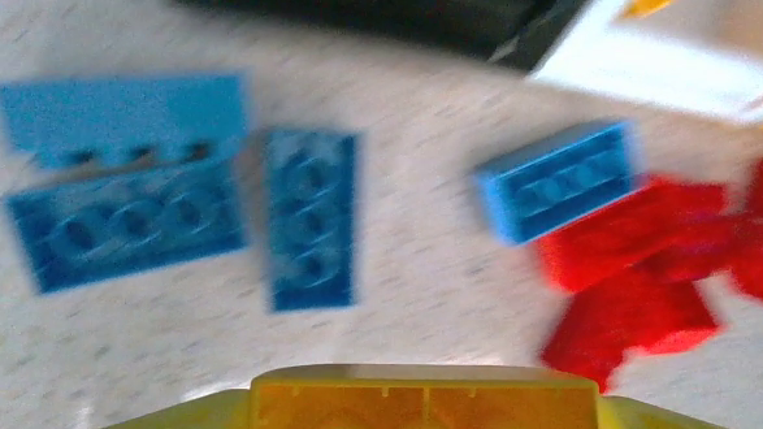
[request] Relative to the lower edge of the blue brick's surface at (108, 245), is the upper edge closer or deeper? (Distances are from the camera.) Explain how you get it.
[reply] Normal (right, down, forward): [0.27, 0.16, -0.95]
Result: closer
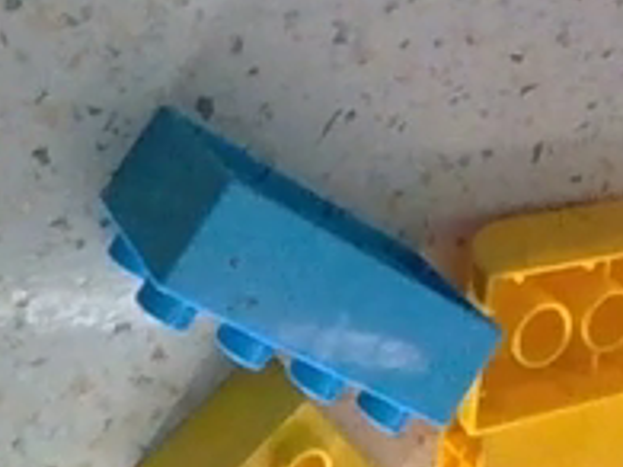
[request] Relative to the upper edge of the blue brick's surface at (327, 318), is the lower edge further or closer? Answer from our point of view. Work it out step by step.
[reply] Normal (right, down, forward): [0.42, 0.41, -0.81]
Result: further
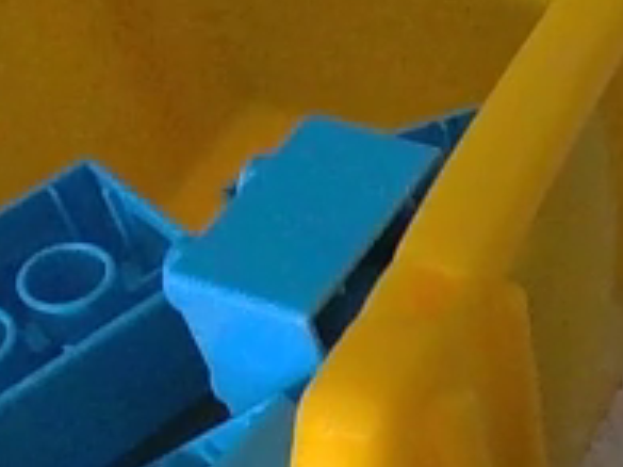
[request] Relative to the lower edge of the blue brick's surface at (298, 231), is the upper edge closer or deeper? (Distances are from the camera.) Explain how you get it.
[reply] Normal (right, down, forward): [-0.22, -0.75, -0.62]
Result: deeper
